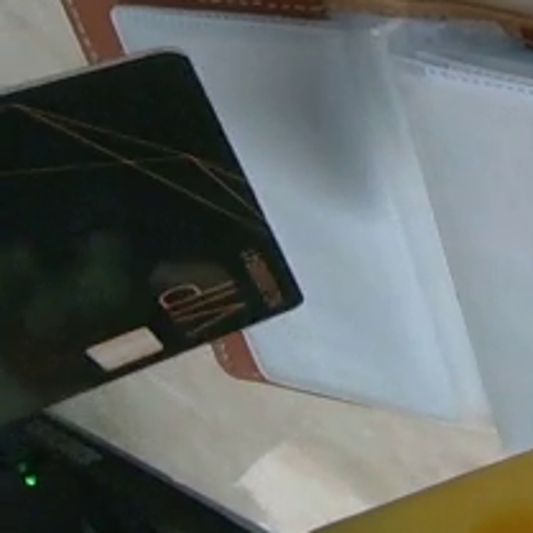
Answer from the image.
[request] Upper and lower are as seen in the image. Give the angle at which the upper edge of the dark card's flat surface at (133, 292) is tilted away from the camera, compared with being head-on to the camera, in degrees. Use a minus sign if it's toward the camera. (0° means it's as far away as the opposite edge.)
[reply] -33
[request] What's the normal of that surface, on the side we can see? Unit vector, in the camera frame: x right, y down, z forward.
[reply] [0.16, 0.53, -0.83]
